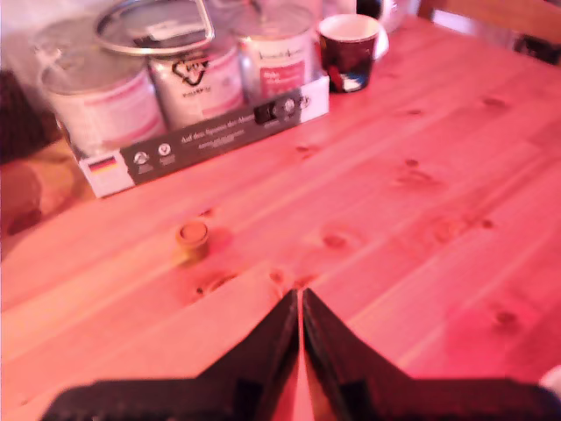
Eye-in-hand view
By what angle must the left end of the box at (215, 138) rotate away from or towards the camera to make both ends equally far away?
turn it 14° away from the camera
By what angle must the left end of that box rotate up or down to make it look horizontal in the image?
turn it 20° up
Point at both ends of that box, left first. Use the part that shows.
(88, 185) and (333, 93)
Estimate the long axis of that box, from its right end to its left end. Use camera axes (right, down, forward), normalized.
(-0.87, 0.40, -0.30)
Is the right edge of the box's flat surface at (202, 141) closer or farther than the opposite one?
farther
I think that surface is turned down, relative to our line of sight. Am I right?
yes
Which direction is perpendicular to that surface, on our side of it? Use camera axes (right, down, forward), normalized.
(0.49, 0.62, -0.61)
